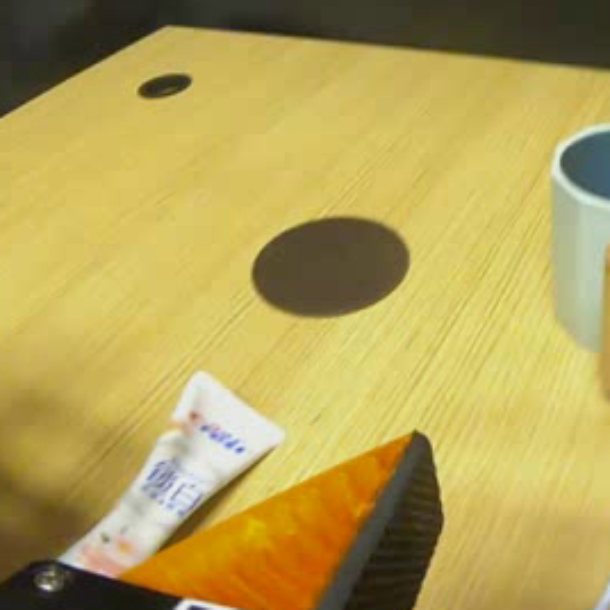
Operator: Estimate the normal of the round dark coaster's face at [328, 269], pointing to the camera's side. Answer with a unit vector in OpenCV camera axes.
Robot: [-0.22, -0.71, -0.67]
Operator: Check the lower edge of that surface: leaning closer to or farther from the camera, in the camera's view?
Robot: Closer to the camera.
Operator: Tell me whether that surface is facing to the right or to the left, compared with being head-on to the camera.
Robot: To the left.
